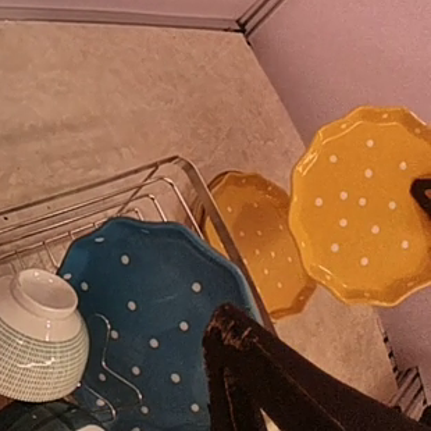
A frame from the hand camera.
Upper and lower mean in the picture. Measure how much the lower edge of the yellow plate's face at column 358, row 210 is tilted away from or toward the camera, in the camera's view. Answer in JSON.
{"direction": "toward", "degrees": 4}
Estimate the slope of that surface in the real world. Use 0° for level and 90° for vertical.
50 degrees
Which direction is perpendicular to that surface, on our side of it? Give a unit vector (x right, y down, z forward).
[-0.05, -0.07, -1.00]
